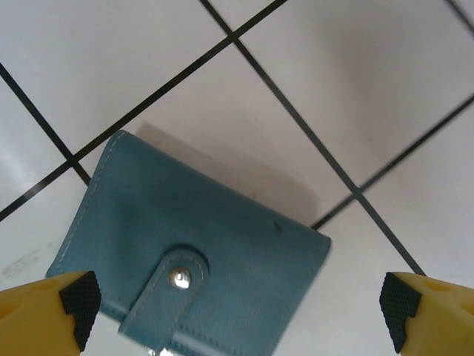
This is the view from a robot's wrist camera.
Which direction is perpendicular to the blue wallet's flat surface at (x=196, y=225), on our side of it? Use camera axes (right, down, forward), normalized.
(0.01, 0.04, -1.00)

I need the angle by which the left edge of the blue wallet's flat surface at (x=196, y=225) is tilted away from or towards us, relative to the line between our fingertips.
towards by 1 degree

